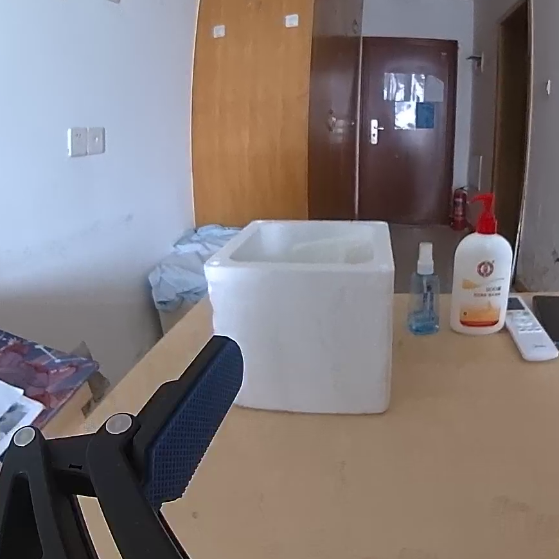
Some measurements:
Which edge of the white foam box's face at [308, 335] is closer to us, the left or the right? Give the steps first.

Normal (right, down, forward): x=-0.22, y=0.37, z=-0.90
Result: the right edge

